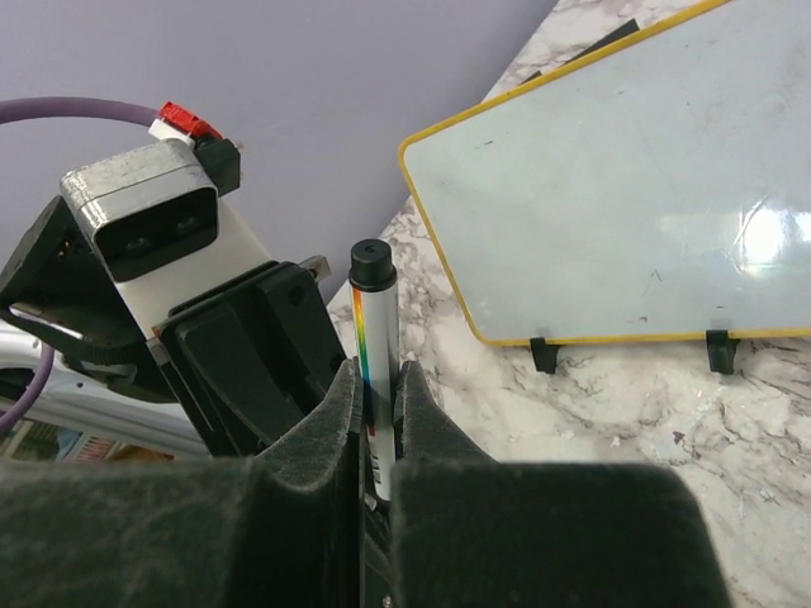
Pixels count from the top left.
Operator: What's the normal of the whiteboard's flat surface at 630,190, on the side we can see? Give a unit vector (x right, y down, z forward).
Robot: x=-0.62, y=0.49, z=-0.62
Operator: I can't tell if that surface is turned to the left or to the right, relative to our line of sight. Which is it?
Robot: Left.
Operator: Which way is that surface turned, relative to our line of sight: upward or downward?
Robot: Down.
